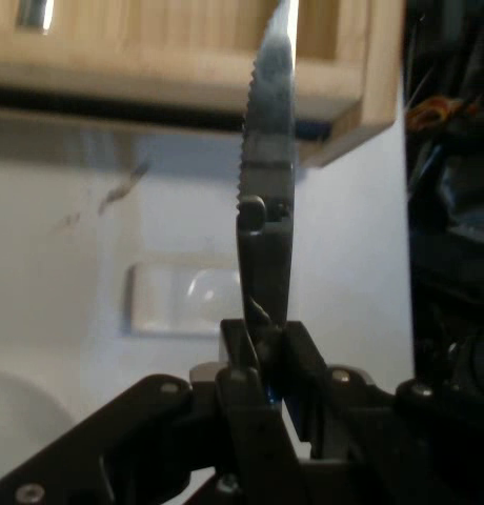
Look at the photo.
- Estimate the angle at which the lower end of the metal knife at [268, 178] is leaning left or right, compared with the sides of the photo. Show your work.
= Ends: lower [264, 343]; upper [274, 0]
Result: left by 2°
